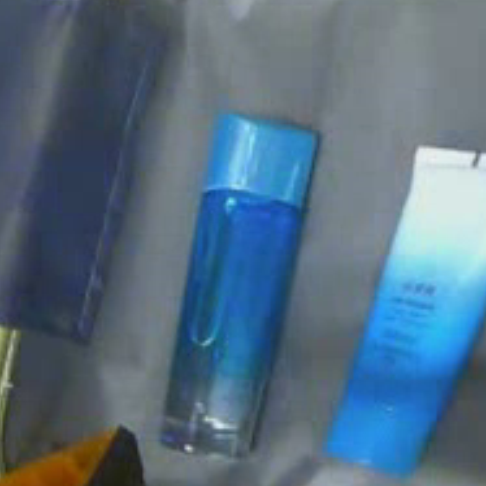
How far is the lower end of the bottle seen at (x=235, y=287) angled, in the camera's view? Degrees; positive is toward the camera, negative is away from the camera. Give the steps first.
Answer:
Ends: lower (x=203, y=454); upper (x=269, y=119)
Axis, upper to lower (right, down, forward): (-0.17, 0.98, -0.11)
Result: 3
